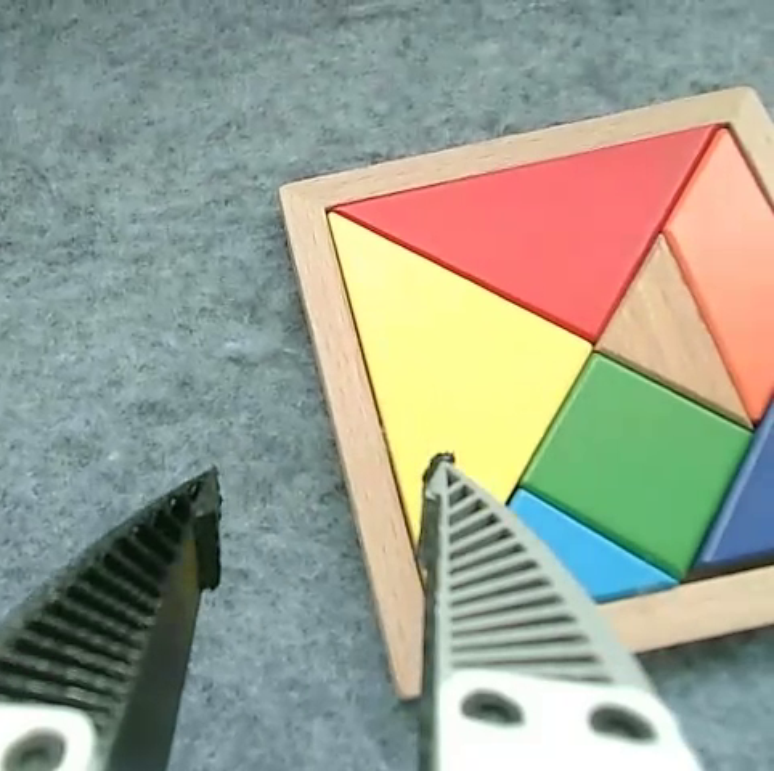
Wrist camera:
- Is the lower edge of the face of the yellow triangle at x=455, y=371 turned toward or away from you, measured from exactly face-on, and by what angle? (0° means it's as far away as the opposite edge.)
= Toward by 22 deg
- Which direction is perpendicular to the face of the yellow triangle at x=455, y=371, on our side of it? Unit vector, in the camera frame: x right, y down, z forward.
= [0.03, -0.36, -0.93]
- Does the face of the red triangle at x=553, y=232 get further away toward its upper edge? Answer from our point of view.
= Yes
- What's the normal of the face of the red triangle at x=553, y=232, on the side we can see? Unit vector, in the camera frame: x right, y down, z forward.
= [0.04, -0.37, -0.93]
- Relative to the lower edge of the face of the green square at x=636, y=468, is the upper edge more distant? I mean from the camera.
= Yes
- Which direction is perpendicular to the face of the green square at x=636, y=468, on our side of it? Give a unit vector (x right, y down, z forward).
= [0.05, -0.35, -0.94]
